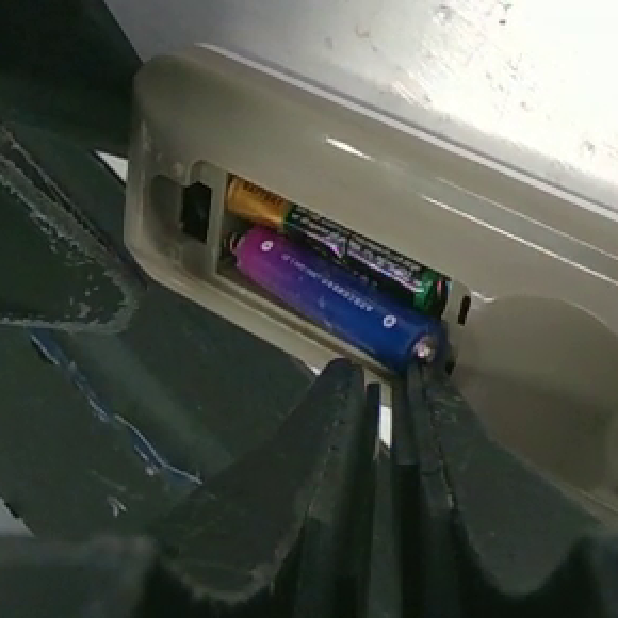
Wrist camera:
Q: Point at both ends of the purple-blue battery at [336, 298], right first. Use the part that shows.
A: [436, 357] and [234, 239]
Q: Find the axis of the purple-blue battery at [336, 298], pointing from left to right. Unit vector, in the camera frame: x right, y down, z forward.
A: (0.74, 0.45, -0.50)
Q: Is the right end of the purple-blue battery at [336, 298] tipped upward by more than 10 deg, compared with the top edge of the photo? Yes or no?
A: No.
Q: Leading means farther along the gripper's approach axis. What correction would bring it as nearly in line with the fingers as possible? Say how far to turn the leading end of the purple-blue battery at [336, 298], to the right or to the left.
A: Turn it 52 deg to the right.
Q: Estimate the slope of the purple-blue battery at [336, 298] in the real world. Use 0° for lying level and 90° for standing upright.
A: 6 deg.
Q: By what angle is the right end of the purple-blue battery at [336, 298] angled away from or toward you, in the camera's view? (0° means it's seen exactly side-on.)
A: 29 deg toward me.
